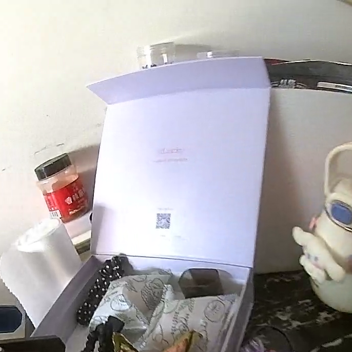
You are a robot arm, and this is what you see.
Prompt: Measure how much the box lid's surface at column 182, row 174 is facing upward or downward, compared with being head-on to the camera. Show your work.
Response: Normal (right, down, forward): (-0.41, -0.21, -0.89)
Result: up by 13 degrees

